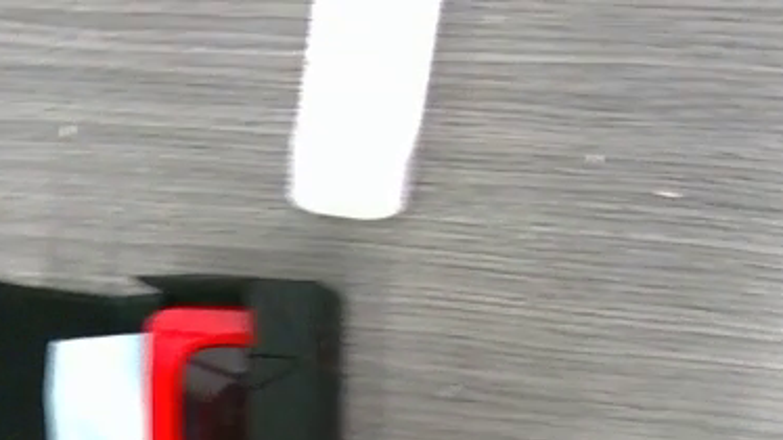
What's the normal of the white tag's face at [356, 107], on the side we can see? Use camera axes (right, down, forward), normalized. (-0.10, -0.36, -0.93)
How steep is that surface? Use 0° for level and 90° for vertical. 8°
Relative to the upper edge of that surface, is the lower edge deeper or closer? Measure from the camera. closer
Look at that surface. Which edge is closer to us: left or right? the right edge
